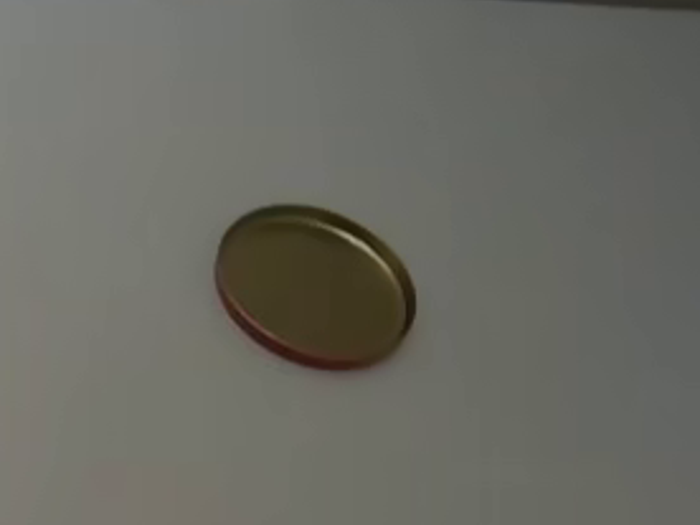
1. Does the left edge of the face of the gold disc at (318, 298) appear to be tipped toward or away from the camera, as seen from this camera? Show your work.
Normal (right, down, forward): (0.49, -0.62, -0.61)
Result: Toward.
